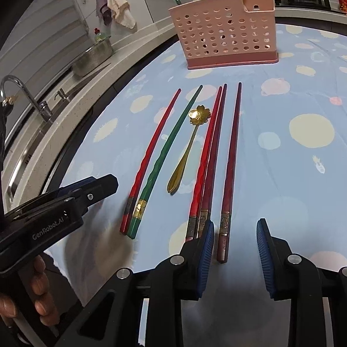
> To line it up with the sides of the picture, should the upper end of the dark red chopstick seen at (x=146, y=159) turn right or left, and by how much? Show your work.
Ends: upper (x=180, y=88); lower (x=123, y=234)
Result: Turn it left by 22°
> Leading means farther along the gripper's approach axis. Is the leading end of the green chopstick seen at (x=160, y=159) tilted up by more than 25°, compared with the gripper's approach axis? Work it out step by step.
Ends: upper (x=202, y=85); lower (x=130, y=238)
Axis, lower to upper (right, down, forward): [0.34, -0.83, 0.43]
Fingers: [0.32, -0.22, 0.92]
Result: Yes
